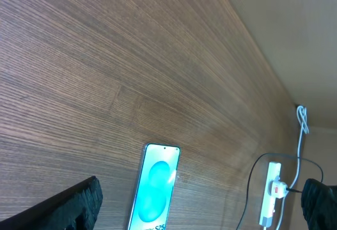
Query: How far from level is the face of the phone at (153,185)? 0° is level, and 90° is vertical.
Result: 3°
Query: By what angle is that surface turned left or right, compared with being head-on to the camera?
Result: 35° right
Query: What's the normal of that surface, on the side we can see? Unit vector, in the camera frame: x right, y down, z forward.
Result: [0.60, 0.05, -0.80]
